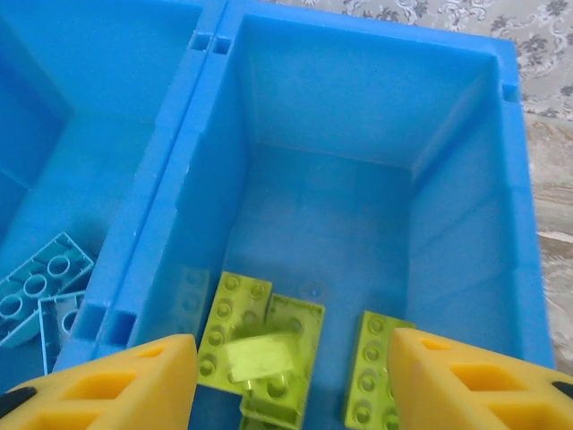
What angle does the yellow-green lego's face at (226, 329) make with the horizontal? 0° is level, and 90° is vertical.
2°.
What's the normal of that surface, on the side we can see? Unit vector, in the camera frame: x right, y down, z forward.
x=0.03, y=-0.38, z=-0.93
